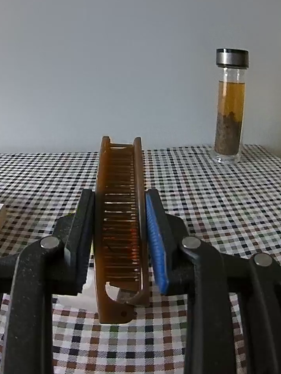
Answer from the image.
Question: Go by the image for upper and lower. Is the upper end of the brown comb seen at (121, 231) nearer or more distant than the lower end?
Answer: More distant

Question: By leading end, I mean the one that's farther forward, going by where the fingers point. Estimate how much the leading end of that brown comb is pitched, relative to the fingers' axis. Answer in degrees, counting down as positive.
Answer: -34

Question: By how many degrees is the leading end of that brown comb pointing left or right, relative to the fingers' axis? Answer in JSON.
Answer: {"direction": "right", "degrees": 2}

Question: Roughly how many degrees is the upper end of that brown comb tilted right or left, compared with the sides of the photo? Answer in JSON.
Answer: {"direction": "right", "degrees": 1}

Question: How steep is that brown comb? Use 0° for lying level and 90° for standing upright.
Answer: 32 degrees

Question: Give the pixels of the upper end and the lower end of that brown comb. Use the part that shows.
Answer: (122, 137) and (119, 323)

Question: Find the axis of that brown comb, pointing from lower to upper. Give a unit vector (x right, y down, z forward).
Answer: x=-0.03, y=-0.88, z=0.48

